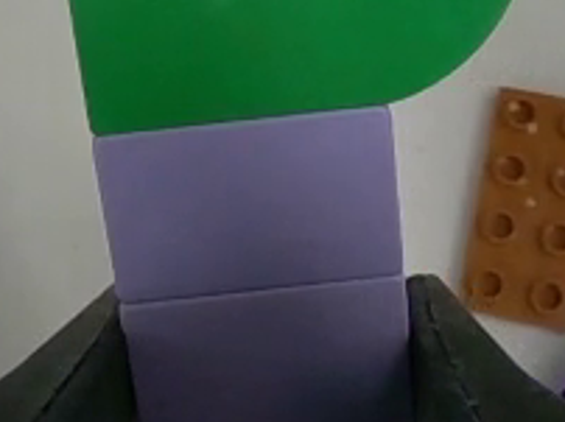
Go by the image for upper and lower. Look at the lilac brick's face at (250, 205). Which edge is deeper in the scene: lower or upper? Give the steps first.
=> Normal (right, down, forward): [-0.03, 0.38, -0.92]
Result: lower
